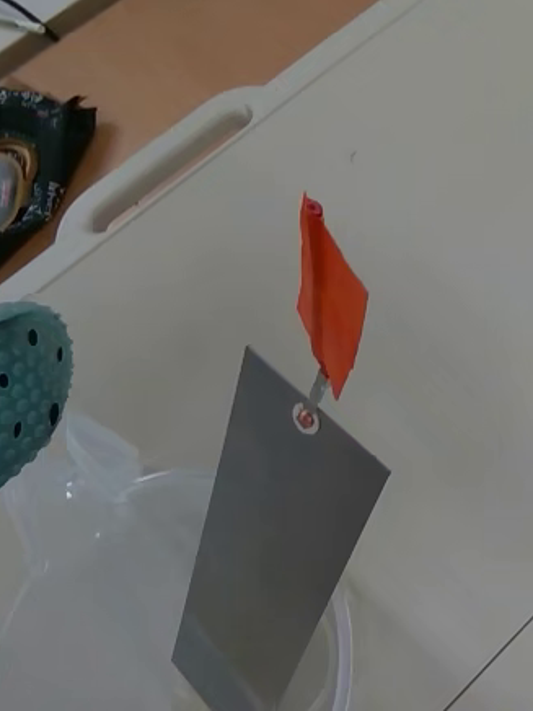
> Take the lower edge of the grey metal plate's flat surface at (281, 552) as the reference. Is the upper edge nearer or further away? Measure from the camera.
Nearer
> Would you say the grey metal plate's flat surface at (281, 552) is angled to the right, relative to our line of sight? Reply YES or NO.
NO
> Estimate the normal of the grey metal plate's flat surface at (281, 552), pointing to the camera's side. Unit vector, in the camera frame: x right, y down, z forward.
x=-0.67, y=0.38, z=-0.64
